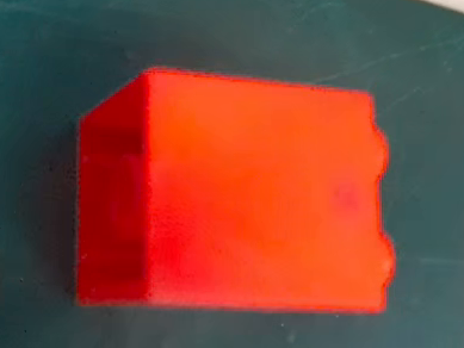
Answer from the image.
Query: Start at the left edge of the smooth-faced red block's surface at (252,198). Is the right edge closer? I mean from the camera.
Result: No.
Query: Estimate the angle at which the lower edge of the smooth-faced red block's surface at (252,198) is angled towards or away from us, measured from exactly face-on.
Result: 8° towards.
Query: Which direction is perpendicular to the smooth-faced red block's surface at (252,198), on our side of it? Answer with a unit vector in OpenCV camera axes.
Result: (0.48, -0.15, -0.86)
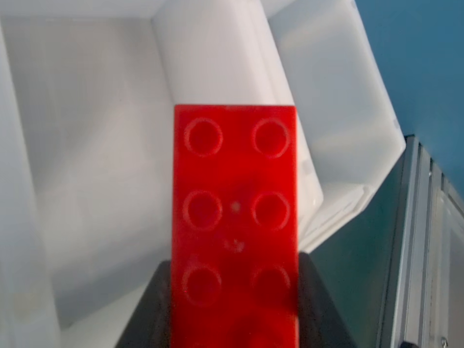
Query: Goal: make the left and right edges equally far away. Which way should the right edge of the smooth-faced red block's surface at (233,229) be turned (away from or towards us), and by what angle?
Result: Turn it 1° towards us.
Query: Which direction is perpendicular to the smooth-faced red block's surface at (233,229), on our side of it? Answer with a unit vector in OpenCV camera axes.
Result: (0.02, 0.12, -0.99)
